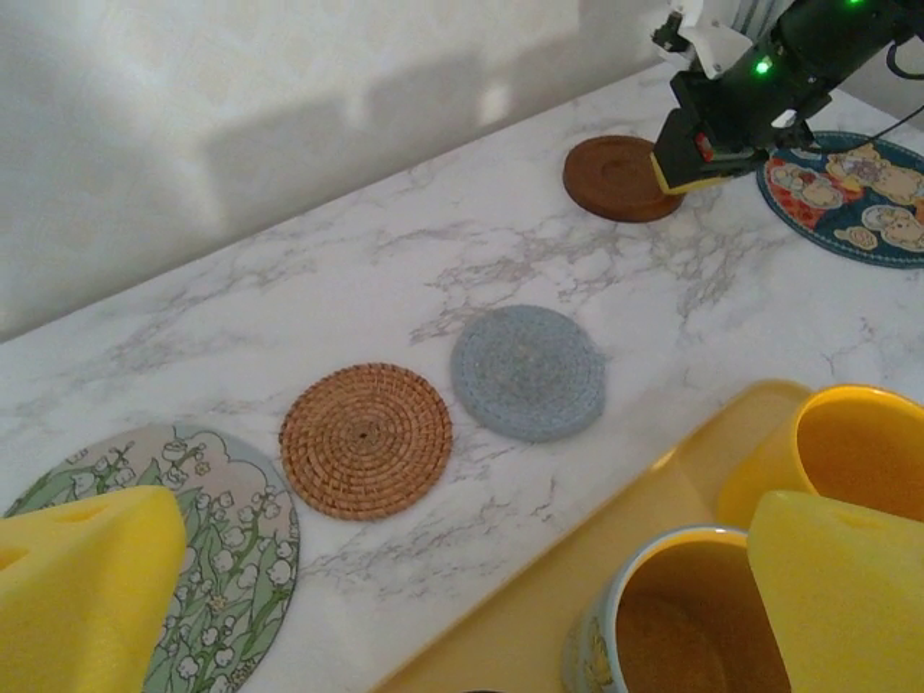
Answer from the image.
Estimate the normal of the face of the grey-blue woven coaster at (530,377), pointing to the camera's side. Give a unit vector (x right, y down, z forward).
[0.01, -0.59, -0.81]
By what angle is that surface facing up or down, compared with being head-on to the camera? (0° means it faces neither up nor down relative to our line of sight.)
33° up.
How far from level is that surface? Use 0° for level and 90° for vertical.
0°.
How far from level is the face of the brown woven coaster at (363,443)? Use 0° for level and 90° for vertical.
0°.
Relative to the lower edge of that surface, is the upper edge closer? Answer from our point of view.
No.
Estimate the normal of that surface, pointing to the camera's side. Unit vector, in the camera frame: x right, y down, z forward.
[0.01, -0.58, -0.81]
